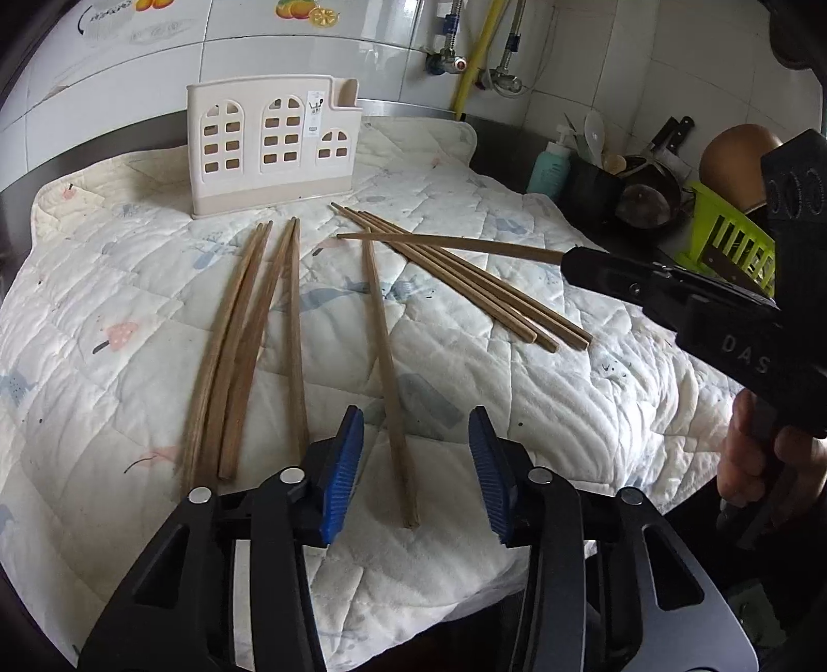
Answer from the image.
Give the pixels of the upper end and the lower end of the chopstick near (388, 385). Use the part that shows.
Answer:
(368, 241) and (414, 528)
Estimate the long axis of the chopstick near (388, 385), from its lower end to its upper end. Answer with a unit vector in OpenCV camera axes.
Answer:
[-0.17, -0.70, 0.69]
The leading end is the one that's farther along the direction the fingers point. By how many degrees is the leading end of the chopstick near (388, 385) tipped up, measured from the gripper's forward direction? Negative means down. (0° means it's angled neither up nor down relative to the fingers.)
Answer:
30
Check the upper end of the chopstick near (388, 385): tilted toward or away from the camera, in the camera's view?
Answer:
away from the camera
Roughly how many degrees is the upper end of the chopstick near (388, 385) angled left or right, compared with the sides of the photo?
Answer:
left by 9°
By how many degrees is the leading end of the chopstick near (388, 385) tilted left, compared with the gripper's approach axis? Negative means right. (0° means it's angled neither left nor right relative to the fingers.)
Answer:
12
